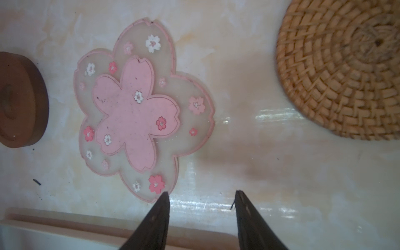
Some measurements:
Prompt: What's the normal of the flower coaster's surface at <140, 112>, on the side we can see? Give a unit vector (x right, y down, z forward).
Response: [-0.27, 0.12, -0.95]

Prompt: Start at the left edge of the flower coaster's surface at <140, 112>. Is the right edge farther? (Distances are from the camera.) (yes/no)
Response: No.

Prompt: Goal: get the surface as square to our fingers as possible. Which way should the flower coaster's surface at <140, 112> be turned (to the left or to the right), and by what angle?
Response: Turn it 16 degrees right.

